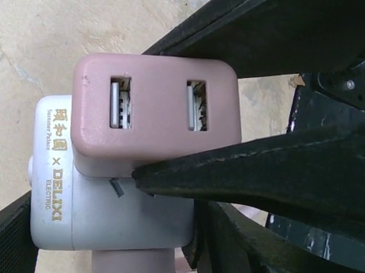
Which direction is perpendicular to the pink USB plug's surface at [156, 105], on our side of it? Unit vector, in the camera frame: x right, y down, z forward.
x=0.23, y=-0.19, z=-0.95

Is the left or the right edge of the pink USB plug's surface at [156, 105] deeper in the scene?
Right

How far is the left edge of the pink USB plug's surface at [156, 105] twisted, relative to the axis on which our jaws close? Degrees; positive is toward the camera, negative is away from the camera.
6

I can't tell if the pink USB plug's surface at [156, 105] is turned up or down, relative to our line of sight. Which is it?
Up

